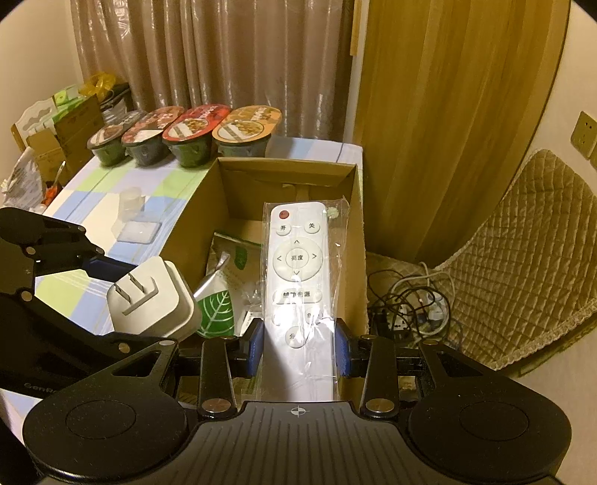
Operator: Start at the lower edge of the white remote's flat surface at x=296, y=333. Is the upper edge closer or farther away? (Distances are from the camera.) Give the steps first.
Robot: Normal (right, down, forward): [-0.15, -0.46, -0.87]
Result: Farther away.
